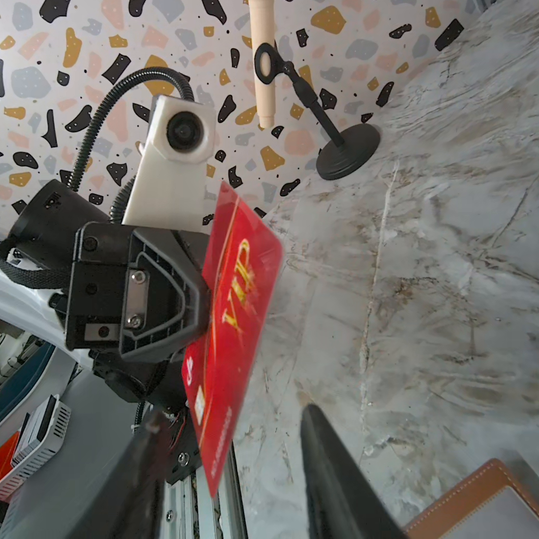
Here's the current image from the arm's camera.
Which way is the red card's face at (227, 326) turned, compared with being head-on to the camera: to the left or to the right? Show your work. Normal (right, down, forward): x=-0.88, y=-0.05, z=-0.47
Result: To the left.
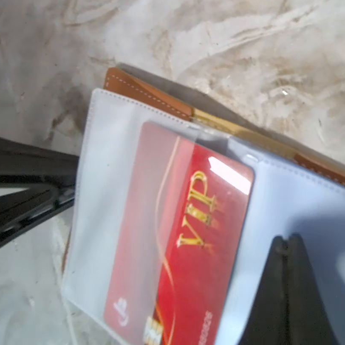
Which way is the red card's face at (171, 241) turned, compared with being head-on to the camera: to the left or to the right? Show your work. Normal (right, down, forward): x=-0.68, y=0.20, z=-0.71
Result: To the left.
